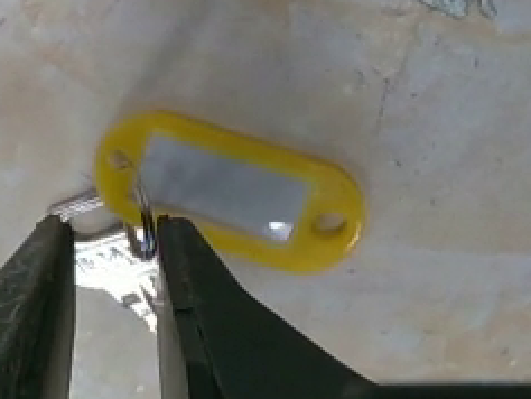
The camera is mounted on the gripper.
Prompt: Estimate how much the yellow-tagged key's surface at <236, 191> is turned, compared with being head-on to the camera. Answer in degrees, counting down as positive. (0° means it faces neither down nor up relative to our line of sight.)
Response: 32

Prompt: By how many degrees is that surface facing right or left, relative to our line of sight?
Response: Left by 4 degrees

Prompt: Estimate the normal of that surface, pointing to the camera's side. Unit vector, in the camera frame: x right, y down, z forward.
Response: (-0.02, 0.54, -0.84)

